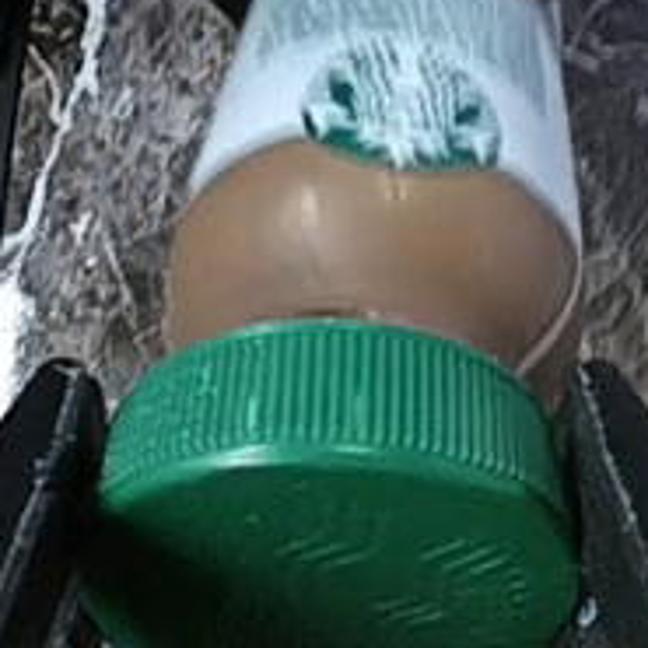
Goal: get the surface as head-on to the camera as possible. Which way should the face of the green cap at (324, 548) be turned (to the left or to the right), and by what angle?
Turn it right by 2 degrees
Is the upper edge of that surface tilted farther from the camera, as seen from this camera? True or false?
False
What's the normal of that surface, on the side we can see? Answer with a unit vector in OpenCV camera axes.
[-0.02, 0.66, -0.75]
